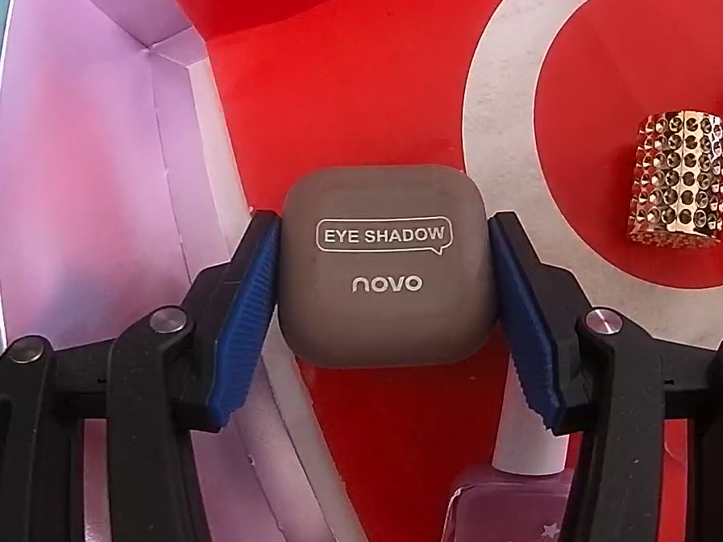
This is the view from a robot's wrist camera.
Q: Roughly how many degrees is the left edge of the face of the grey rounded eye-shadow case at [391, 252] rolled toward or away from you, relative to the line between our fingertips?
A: 2 deg toward
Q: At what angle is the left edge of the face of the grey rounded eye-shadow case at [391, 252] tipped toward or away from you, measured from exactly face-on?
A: 4 deg toward
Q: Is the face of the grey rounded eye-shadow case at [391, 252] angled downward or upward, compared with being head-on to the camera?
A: up
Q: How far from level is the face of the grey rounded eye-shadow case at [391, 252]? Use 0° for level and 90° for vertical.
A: 19 deg
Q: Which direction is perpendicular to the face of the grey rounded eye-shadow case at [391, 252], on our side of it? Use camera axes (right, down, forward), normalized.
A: (0.01, -0.27, -0.96)
